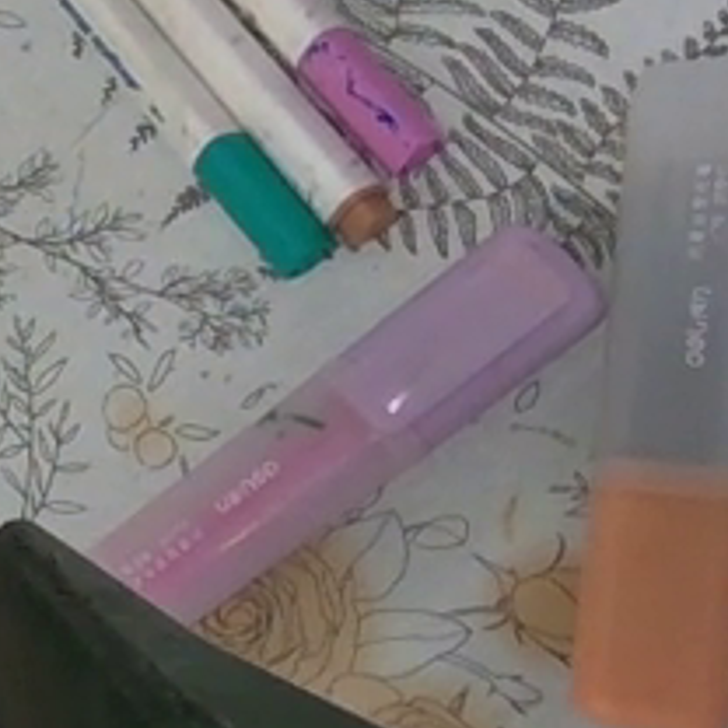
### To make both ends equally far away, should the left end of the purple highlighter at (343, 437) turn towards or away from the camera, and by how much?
Turn it towards the camera by 2 degrees

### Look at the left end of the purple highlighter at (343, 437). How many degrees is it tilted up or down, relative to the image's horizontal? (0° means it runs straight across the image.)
Down by 38 degrees

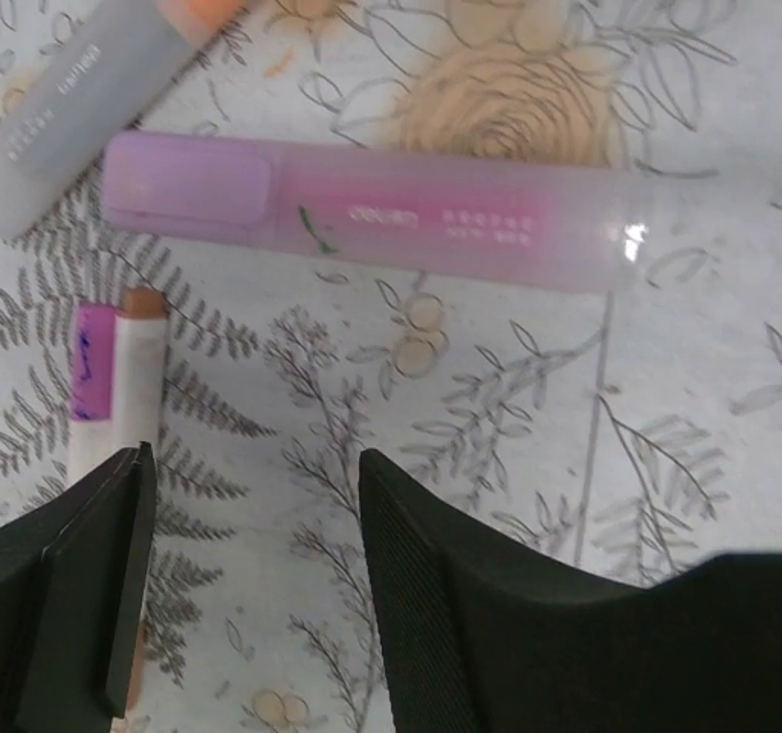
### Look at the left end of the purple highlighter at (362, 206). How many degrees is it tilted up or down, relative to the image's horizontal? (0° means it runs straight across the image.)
Up by 8 degrees

